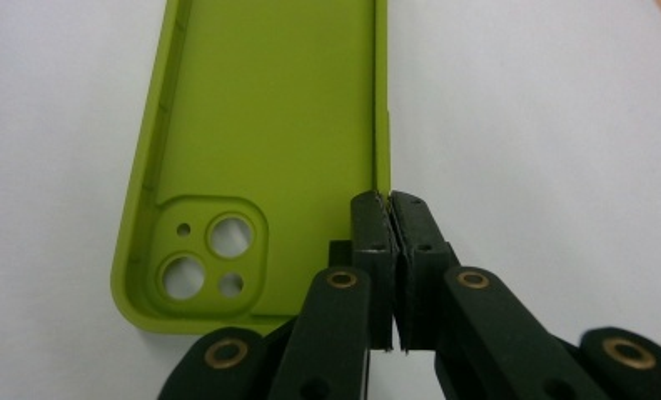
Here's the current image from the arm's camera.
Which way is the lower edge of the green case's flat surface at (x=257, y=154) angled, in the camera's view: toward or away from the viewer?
Toward the viewer.
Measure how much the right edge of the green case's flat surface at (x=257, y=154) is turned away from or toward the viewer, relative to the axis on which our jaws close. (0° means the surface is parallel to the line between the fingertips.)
Away from the viewer by 7°.
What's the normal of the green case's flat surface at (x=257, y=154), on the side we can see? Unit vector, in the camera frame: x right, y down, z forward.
[0.07, -0.26, -0.96]
